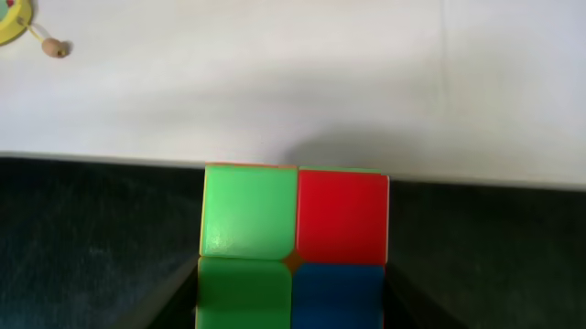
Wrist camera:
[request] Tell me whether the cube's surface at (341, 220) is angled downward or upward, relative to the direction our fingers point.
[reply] up
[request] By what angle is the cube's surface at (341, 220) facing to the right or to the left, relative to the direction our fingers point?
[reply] 2° right
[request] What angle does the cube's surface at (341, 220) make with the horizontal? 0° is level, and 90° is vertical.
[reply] 12°
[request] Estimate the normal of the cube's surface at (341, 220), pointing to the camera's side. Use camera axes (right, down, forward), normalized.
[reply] [0.03, -0.09, -1.00]
